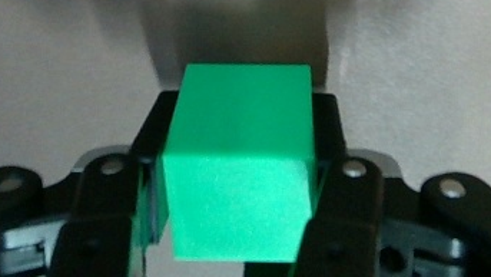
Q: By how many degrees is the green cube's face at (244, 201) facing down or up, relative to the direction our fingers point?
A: 10 degrees down
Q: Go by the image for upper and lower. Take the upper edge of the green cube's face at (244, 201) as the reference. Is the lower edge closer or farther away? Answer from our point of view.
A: farther away
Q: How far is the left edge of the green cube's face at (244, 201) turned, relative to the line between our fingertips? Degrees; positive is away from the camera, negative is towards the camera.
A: 1
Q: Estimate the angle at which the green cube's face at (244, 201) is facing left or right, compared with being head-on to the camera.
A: 5 degrees left
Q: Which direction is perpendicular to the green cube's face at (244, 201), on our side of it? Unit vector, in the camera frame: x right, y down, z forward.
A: x=-0.06, y=0.57, z=-0.82
